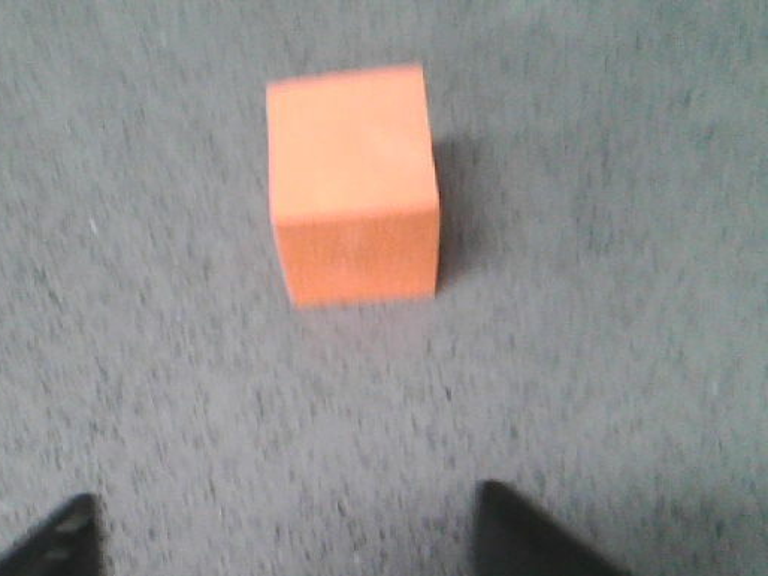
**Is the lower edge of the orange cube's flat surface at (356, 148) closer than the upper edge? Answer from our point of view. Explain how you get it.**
Normal (right, down, forward): [-0.02, -0.51, -0.86]
Result: yes

